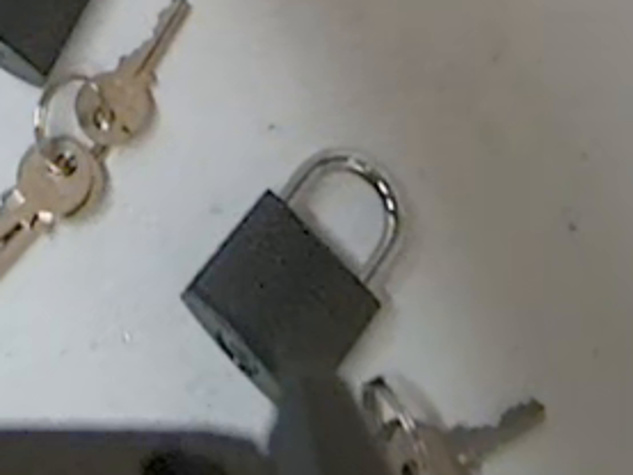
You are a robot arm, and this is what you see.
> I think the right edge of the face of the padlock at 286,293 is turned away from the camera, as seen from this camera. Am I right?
Yep.
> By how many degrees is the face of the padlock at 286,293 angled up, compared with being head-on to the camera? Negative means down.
14
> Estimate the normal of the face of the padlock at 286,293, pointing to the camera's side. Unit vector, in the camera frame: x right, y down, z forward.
[0.31, -0.25, -0.92]
